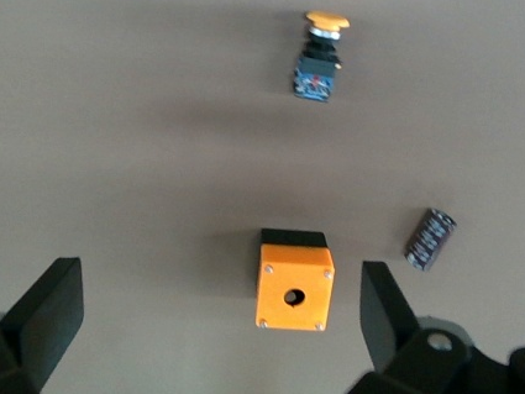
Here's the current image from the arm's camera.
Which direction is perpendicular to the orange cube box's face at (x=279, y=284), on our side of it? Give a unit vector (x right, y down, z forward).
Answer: [0.02, 0.46, -0.89]
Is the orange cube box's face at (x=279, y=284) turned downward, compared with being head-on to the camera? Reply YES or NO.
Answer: YES
